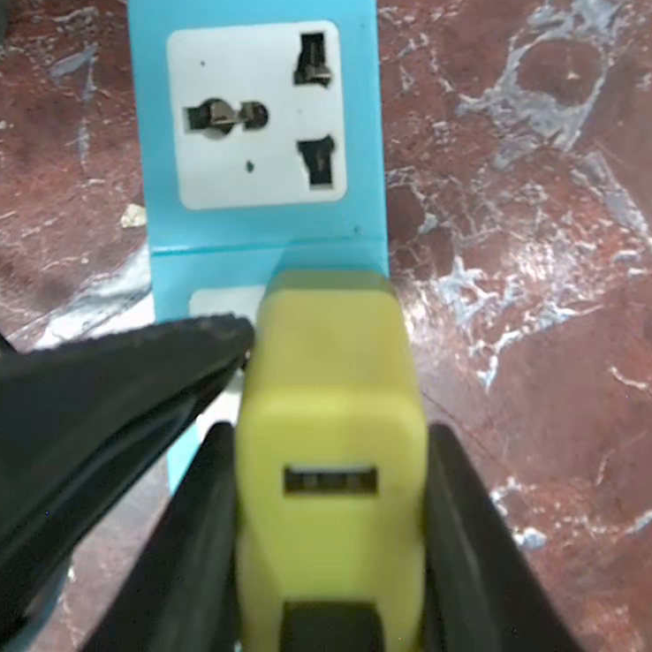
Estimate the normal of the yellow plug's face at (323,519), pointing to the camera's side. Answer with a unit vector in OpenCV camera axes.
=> (-0.04, 0.38, -0.93)
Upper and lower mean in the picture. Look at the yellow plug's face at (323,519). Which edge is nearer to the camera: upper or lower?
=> upper
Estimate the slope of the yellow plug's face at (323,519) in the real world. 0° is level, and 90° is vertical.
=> 3 degrees
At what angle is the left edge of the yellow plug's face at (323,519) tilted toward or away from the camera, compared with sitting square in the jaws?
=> away by 2 degrees
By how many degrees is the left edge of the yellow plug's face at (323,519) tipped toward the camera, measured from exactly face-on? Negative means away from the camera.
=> -3
